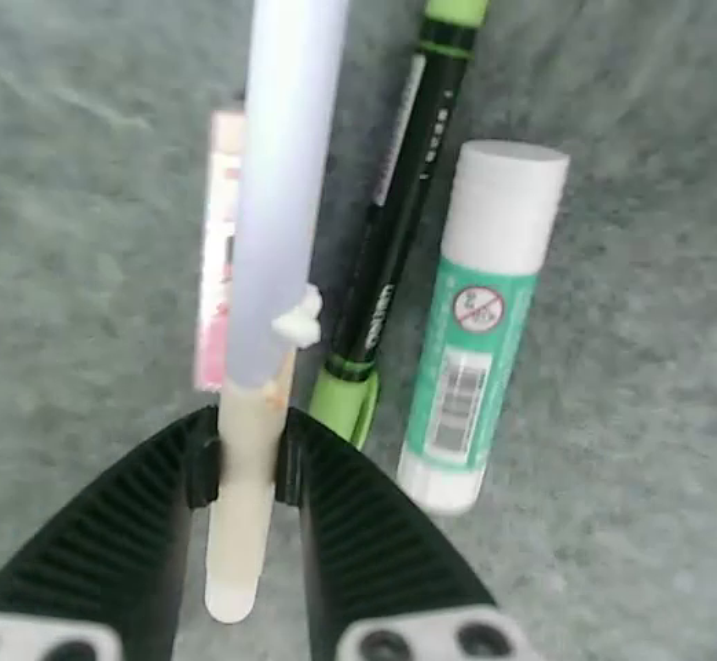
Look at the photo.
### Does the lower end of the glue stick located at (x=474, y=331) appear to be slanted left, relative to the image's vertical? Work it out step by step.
Ends: lower (x=436, y=514); upper (x=515, y=142)
Result: yes

